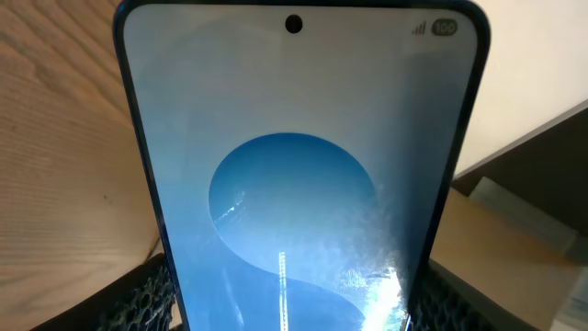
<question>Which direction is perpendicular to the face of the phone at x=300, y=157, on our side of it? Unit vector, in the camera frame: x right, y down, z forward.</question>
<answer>x=-0.06, y=0.40, z=-0.92</answer>
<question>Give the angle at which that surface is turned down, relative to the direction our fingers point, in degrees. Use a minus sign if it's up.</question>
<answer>-3</answer>
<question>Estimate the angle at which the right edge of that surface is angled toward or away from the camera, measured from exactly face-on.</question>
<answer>2 degrees toward</answer>
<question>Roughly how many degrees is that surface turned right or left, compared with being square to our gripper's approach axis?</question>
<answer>3 degrees left</answer>
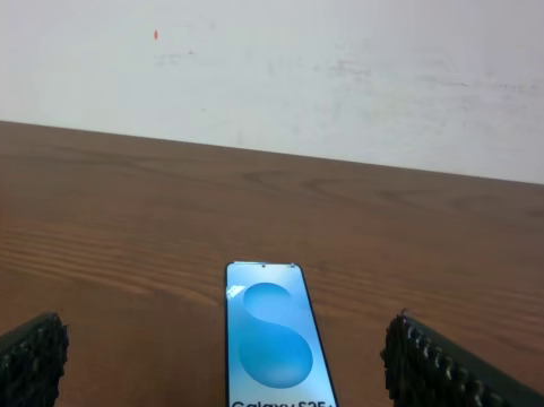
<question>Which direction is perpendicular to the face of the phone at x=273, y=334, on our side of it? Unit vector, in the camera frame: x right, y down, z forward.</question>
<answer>x=0.11, y=-0.84, z=-0.52</answer>
